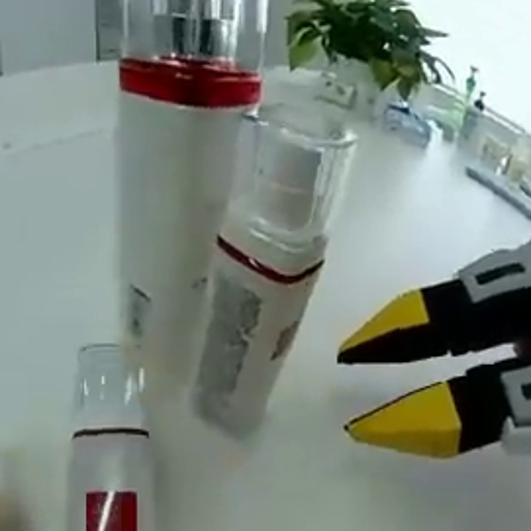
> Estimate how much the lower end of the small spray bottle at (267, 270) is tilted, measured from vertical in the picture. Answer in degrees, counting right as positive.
-16
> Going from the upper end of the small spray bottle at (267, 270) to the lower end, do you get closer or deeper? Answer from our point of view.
deeper
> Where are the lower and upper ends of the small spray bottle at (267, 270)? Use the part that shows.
(215, 427) and (305, 111)
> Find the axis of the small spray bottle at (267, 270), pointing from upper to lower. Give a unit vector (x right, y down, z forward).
(-0.26, 0.85, 0.46)
